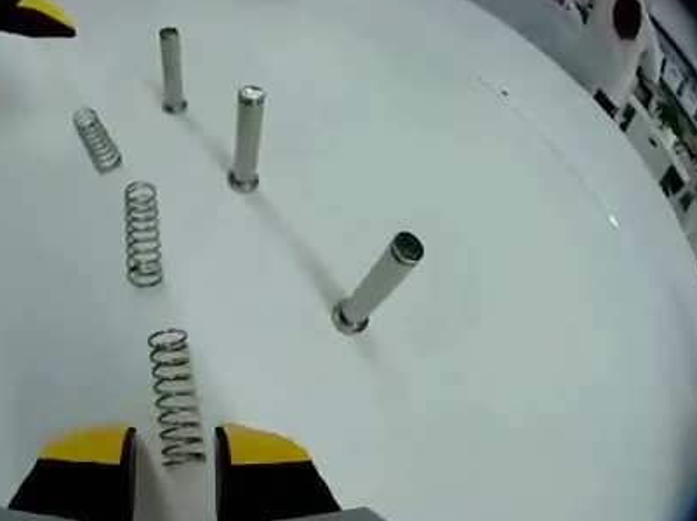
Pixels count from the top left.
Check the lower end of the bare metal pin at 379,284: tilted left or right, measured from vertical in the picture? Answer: Left
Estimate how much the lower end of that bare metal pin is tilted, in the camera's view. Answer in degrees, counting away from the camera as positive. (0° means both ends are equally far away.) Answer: 50
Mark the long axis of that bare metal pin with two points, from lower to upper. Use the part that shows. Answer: 339,330 and 415,236
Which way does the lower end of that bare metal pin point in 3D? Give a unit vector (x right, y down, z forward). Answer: (-0.36, 0.56, 0.75)
